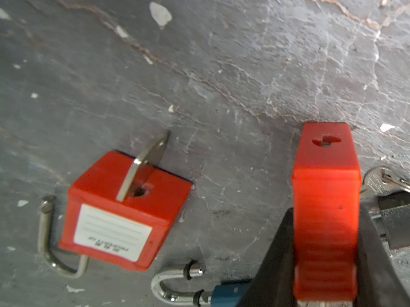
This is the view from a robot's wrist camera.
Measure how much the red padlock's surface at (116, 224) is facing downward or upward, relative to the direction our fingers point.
down by 2 deg

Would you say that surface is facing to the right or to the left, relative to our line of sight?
left

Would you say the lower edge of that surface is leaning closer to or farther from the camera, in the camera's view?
farther

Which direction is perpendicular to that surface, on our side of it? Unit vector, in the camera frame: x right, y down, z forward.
x=-0.37, y=0.65, z=-0.66

